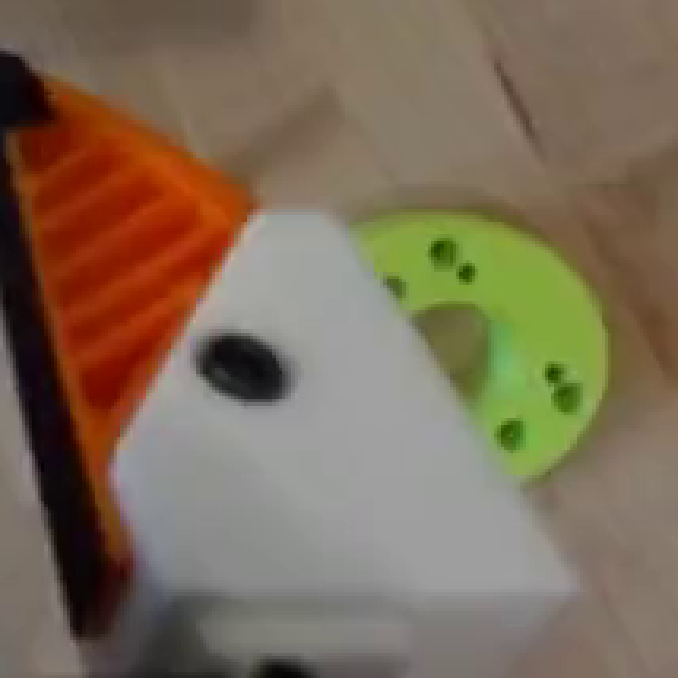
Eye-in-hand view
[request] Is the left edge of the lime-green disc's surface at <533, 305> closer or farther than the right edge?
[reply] closer
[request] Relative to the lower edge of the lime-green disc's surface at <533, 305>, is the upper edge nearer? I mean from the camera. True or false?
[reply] true
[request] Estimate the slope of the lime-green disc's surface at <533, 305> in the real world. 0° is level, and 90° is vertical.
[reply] 1°
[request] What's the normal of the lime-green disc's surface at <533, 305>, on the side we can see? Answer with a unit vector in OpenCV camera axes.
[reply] (0.35, 0.25, -0.90)
